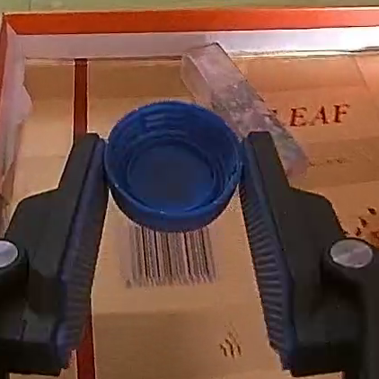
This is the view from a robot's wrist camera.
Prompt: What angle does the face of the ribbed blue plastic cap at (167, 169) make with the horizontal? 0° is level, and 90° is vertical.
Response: 23 degrees

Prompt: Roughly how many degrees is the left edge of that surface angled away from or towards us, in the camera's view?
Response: Towards by 4 degrees

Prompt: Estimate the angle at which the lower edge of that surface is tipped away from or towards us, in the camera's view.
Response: Towards by 9 degrees

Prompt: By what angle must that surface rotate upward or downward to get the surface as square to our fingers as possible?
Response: Turn it down by 41 degrees

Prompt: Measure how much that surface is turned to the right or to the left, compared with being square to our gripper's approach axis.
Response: Right by 5 degrees

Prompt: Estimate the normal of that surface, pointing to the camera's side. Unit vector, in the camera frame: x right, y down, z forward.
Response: (0.11, -0.12, -0.99)

